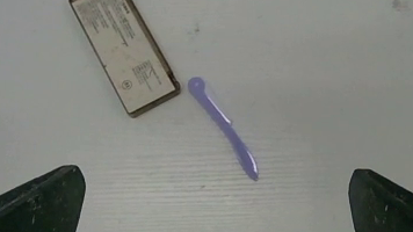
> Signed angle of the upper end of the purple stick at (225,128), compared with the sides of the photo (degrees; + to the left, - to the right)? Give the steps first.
Ends: upper (191,78); lower (260,178)
Result: 35
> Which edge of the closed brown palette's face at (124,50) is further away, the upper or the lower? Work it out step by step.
Normal (right, down, forward): [-0.05, -0.26, -0.96]
Result: the upper edge
